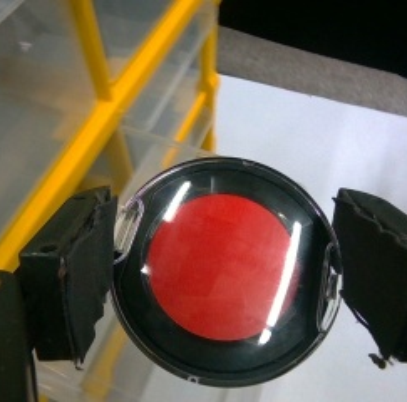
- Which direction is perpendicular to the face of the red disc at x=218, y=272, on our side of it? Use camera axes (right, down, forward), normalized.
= x=0.05, y=-0.39, z=-0.92
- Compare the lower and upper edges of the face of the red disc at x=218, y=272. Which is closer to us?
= lower
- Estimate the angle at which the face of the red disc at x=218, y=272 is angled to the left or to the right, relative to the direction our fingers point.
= 1° right
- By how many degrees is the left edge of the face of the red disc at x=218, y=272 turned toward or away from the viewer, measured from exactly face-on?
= 5° toward
